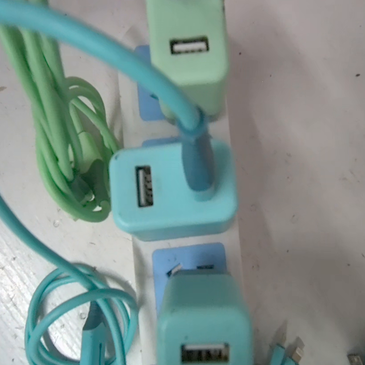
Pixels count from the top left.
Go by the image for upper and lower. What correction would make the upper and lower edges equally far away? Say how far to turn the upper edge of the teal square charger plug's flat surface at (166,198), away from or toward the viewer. Turn it 4 deg toward the viewer.
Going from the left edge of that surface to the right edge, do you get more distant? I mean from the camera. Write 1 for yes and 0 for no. 0
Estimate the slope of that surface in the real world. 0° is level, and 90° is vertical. 4 deg.
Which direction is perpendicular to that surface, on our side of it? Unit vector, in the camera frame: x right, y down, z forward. (-0.10, -0.12, -0.99)
